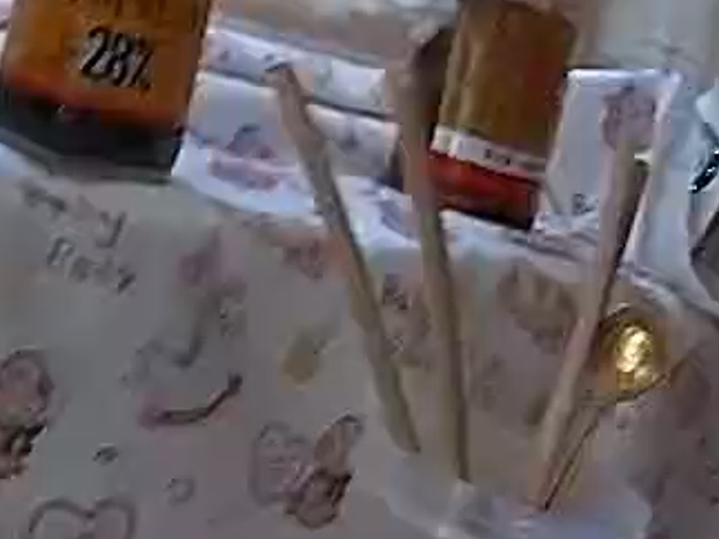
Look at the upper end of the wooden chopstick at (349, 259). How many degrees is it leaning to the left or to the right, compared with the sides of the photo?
left by 19°

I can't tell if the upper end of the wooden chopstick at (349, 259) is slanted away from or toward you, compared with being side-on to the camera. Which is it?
toward

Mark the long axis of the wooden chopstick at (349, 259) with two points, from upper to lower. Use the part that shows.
(276, 64) and (409, 457)

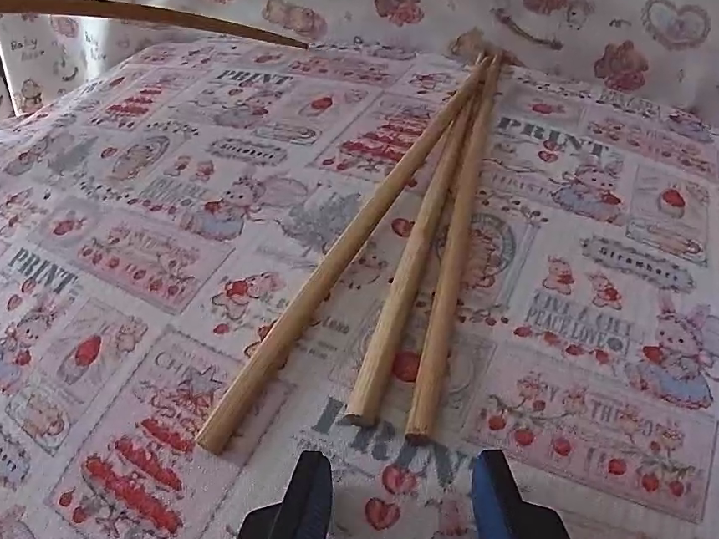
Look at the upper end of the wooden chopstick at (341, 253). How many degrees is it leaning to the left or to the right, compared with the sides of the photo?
right by 36°

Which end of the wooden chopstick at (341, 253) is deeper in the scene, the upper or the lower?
upper

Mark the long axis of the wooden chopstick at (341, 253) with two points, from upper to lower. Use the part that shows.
(488, 65) and (207, 450)

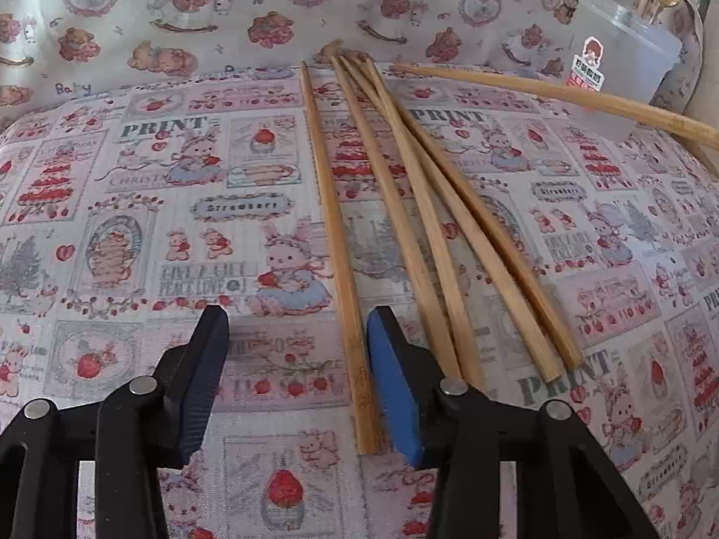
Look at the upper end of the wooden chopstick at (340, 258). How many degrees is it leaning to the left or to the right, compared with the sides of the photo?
left by 10°

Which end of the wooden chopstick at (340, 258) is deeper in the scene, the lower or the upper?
upper

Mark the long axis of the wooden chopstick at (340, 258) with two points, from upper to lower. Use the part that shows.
(301, 63) and (371, 453)

